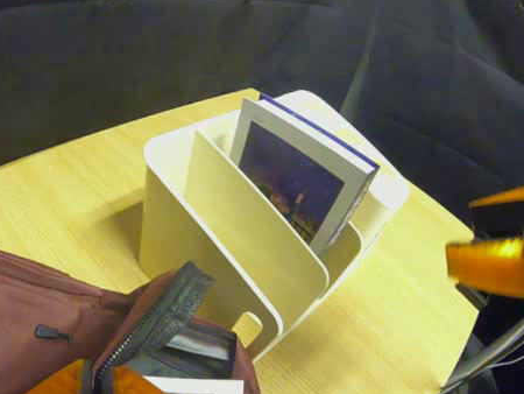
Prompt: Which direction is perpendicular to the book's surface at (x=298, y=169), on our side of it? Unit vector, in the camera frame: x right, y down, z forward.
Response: (-0.61, 0.33, -0.71)

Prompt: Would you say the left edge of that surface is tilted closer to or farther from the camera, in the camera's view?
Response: farther from the camera

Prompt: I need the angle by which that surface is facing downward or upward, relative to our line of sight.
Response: 20 degrees downward

